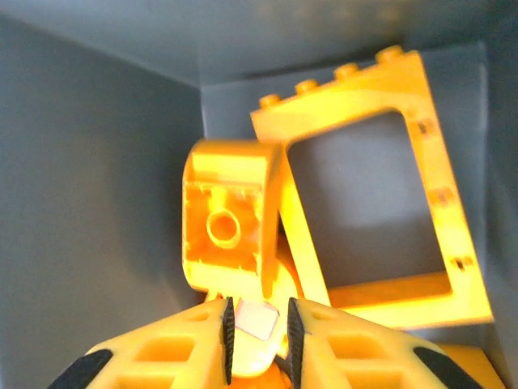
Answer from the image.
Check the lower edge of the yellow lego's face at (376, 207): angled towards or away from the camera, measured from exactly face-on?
Away from the camera.
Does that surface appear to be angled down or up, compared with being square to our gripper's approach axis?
Up.
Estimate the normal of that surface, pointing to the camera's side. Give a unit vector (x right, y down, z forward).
[-0.33, 0.14, -0.93]
